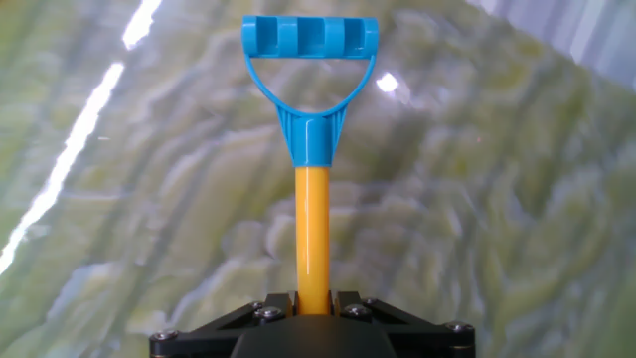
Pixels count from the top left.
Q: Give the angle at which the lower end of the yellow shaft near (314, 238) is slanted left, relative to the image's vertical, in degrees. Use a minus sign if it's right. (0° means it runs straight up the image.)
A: 0
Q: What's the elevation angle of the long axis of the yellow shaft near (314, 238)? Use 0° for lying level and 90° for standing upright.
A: 3 deg.
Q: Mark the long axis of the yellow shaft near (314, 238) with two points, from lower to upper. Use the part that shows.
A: (313, 314) and (314, 167)
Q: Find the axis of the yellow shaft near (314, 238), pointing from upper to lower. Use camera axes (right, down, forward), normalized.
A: (-0.01, 1.00, 0.00)
